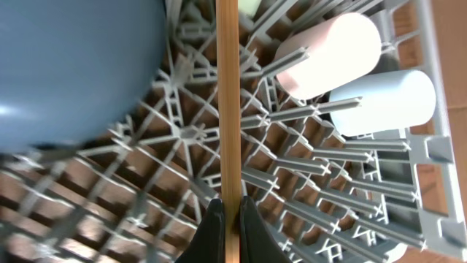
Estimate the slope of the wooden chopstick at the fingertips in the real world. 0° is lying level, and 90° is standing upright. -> 5°.
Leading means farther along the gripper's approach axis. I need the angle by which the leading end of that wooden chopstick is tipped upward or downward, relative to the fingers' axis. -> Upward by 72°.
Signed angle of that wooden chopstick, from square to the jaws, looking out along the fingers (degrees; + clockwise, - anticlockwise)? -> -1
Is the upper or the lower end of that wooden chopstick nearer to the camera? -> The upper end.
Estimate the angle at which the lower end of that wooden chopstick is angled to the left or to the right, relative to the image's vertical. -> To the right by 1°.
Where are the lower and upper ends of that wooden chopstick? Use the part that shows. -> (232, 262) and (227, 0)
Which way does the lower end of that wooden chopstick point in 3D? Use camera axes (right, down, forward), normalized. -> [0.02, 0.99, 0.12]
